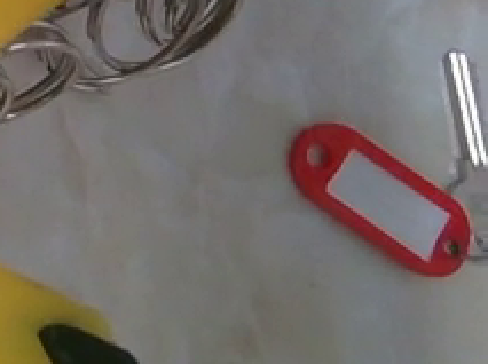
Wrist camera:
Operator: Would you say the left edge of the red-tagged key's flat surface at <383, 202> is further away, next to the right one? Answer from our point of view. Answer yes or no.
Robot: no
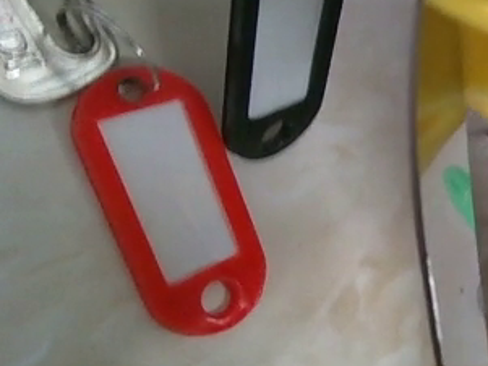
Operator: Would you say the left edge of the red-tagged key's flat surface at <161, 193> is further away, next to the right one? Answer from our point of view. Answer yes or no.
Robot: no
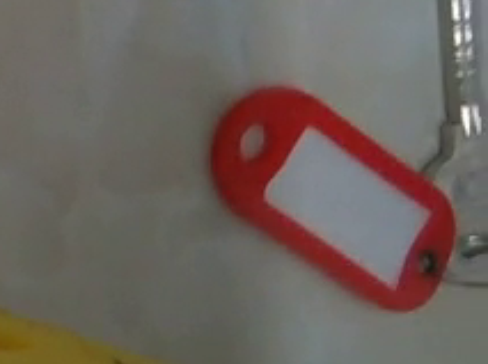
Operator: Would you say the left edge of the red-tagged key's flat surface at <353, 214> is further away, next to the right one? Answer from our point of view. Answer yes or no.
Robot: no
